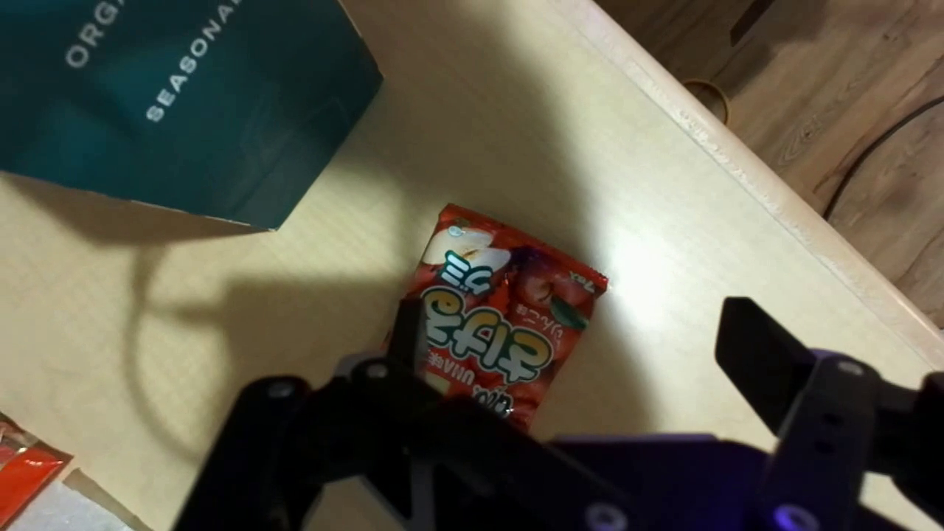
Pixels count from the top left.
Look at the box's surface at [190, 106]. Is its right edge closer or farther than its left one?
farther
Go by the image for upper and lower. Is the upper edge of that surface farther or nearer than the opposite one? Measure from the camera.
nearer
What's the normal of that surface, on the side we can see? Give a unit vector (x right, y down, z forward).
x=0.82, y=0.57, z=-0.08
